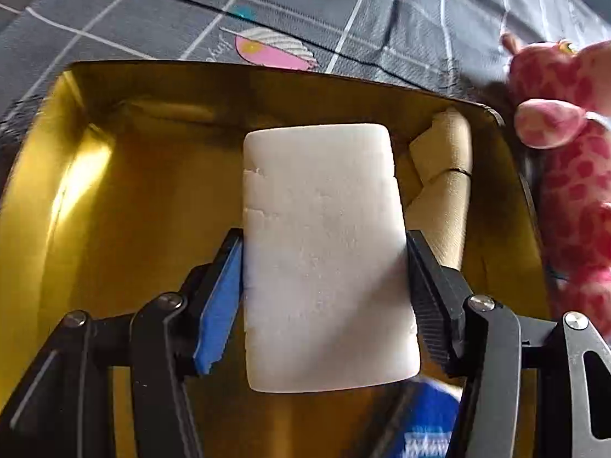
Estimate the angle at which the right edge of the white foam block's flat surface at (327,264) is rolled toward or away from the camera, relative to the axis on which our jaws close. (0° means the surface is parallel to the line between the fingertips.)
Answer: 0 degrees
